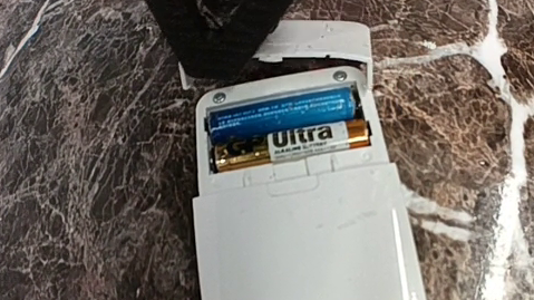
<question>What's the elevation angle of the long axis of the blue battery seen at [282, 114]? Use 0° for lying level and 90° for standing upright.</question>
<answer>0 deg</answer>
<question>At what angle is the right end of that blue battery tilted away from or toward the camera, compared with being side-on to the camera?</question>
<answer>toward the camera by 4 deg</answer>
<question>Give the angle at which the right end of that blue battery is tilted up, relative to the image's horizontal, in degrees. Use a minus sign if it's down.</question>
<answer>11</answer>
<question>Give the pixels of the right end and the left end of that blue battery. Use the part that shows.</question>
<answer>[355, 102] and [209, 129]</answer>
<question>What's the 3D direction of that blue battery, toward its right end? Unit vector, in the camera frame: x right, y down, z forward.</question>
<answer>x=0.98, y=-0.18, z=-0.12</answer>
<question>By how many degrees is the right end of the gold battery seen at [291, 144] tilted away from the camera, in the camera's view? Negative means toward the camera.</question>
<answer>-4</answer>
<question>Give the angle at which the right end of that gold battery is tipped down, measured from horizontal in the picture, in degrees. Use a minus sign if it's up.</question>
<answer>-10</answer>
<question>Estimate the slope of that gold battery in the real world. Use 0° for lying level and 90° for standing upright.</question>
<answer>0 deg</answer>
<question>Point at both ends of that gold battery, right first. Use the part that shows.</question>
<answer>[369, 132] and [213, 159]</answer>
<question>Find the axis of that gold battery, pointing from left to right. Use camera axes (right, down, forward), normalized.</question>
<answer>x=0.98, y=-0.17, z=-0.13</answer>
